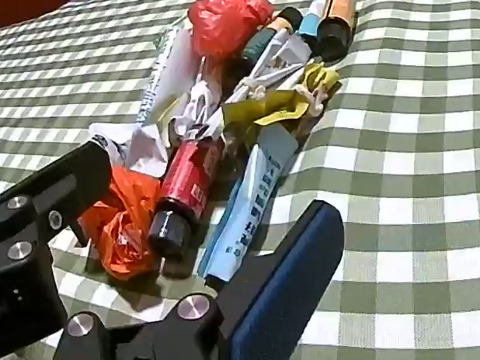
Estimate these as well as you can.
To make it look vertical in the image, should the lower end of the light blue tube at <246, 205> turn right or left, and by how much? turn it right by 24 deg
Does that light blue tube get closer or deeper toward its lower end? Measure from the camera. closer
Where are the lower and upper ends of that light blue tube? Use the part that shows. <213, 284> and <284, 127>
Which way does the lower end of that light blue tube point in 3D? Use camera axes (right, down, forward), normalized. x=-0.43, y=0.78, z=-0.45
